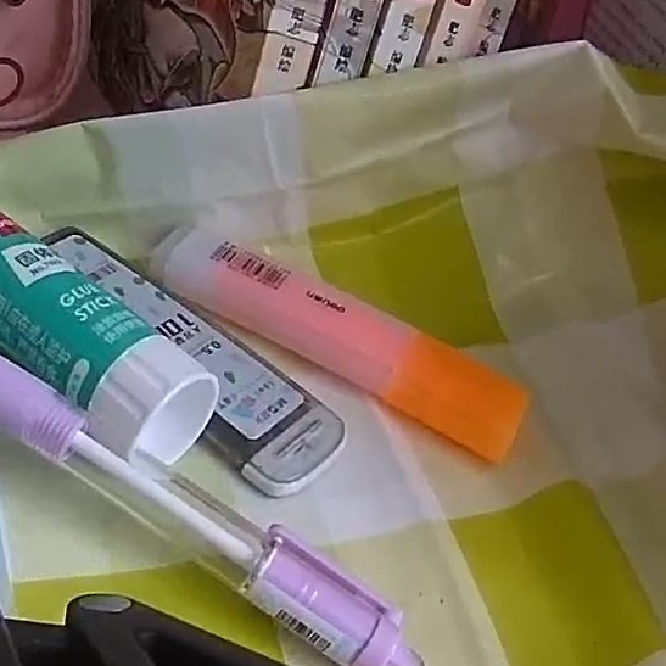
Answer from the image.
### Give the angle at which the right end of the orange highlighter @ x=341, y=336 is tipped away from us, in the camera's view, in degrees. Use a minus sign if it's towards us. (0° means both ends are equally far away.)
-7

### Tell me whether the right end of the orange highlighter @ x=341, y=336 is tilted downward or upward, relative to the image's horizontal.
down

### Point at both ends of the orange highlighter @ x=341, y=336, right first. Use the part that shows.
x=519, y=434 and x=156, y=245

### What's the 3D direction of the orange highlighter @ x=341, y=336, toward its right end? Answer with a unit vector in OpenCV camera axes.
x=0.90, y=0.42, z=-0.13

